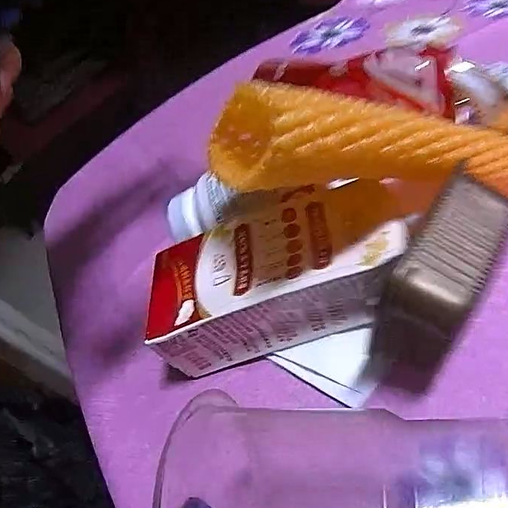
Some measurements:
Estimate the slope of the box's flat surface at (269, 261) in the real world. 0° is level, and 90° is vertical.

1°

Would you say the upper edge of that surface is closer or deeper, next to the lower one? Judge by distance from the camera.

Deeper

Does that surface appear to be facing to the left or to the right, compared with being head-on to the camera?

Left

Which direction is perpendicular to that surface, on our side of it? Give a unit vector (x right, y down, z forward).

x=-0.43, y=-0.58, z=-0.69

